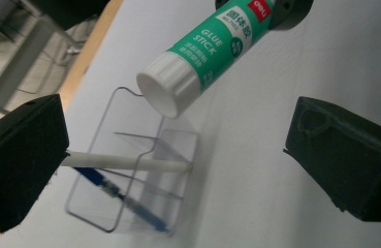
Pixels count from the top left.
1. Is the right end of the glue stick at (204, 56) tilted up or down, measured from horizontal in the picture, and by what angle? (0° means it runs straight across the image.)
39° up.
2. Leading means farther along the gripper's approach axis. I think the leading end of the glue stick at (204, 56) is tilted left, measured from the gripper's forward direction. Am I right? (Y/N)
N
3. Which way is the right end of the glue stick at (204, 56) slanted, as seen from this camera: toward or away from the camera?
Away from the camera.
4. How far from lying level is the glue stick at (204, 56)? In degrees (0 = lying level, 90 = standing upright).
14°.
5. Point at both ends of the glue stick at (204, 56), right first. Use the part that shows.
(272, 0) and (148, 101)
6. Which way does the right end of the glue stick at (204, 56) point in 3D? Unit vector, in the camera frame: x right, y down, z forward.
x=0.70, y=-0.63, z=0.33
